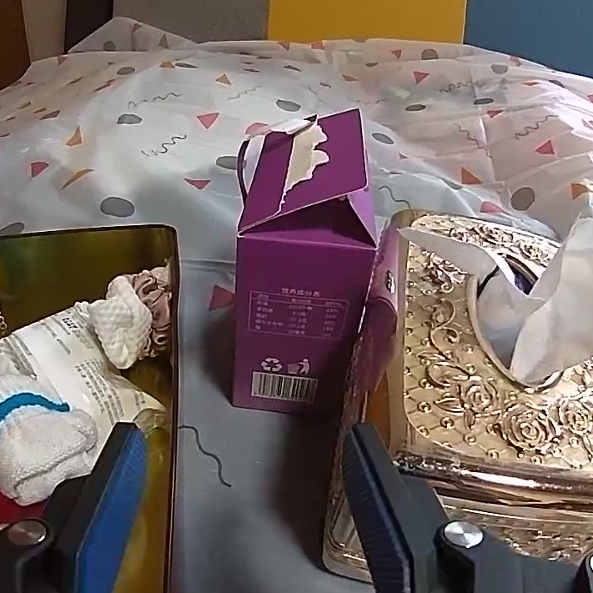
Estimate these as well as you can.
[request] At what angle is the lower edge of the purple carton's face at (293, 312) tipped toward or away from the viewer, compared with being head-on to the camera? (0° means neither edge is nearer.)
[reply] 42 degrees away
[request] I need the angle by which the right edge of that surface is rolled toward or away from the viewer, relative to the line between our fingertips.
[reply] 7 degrees toward
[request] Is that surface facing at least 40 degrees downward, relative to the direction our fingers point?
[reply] no
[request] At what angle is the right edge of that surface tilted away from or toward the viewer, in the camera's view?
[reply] 3 degrees toward
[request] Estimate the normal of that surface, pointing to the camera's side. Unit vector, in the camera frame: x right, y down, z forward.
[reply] x=-0.04, y=0.64, z=-0.77
